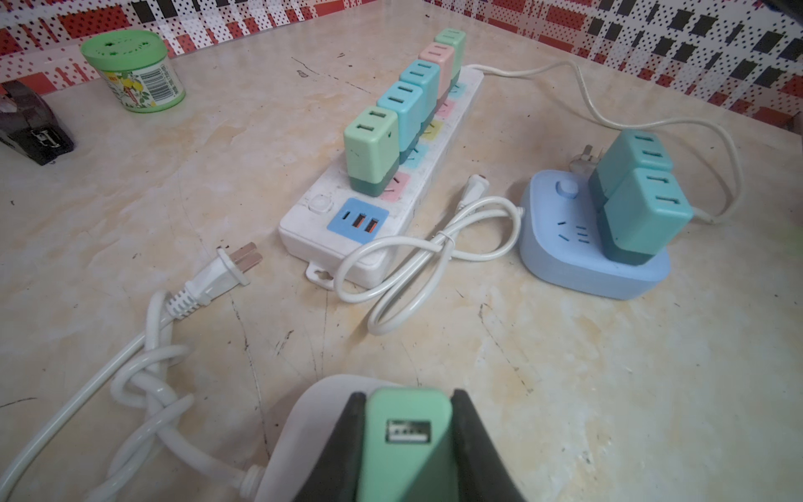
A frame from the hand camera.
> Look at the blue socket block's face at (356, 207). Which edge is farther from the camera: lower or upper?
upper
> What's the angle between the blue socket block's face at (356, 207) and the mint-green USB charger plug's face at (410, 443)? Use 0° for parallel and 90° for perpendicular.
9 degrees
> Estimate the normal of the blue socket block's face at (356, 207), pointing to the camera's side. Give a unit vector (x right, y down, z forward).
[0.05, -0.60, -0.80]
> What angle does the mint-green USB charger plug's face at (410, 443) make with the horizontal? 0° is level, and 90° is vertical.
9 degrees
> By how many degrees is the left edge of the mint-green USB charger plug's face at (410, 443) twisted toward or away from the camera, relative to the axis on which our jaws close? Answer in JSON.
{"direction": "toward", "degrees": 4}
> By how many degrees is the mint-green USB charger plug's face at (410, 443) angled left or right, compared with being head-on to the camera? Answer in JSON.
{"direction": "right", "degrees": 5}
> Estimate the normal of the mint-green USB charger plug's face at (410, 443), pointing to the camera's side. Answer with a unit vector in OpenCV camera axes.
[0.06, -0.46, -0.89]
